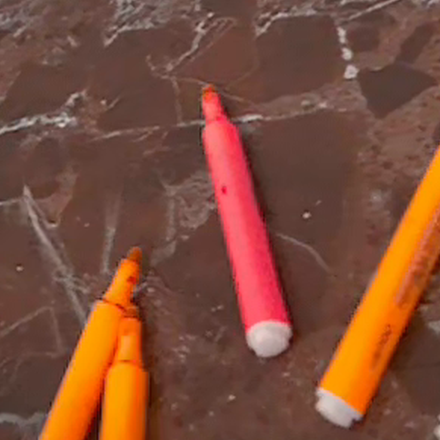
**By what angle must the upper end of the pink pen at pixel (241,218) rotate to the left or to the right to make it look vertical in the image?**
Turn it 13 degrees to the right.

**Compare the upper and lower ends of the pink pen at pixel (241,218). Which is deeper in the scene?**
The upper end.

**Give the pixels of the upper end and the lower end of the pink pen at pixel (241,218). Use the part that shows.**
(209,86) and (274,356)

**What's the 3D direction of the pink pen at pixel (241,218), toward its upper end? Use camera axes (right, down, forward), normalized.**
x=-0.17, y=-0.76, z=0.63

